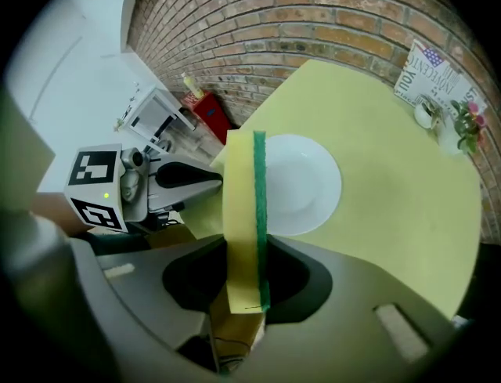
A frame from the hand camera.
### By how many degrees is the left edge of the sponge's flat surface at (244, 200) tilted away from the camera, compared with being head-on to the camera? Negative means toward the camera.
3

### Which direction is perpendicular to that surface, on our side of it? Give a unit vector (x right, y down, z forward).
x=0.00, y=-0.14, z=-0.99

